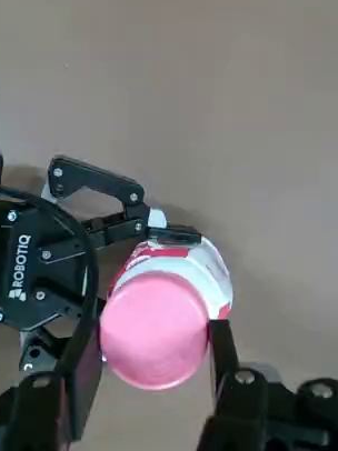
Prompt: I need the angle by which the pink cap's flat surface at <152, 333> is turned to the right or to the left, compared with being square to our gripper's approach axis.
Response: Right by 1 deg

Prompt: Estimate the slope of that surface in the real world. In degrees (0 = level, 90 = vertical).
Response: 7 deg

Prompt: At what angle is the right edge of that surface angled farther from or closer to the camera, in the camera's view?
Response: Closer by 3 deg

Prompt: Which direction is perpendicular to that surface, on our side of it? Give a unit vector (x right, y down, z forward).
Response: [-0.02, 0.07, -1.00]

